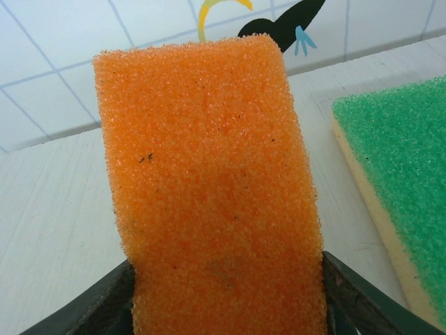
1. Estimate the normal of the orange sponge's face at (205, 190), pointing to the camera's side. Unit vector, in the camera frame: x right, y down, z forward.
(-0.03, -0.19, -0.98)
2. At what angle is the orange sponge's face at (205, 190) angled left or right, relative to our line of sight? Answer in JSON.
{"direction": "left", "degrees": 5}
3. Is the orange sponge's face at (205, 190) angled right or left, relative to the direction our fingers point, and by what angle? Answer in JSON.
{"direction": "none", "degrees": 0}
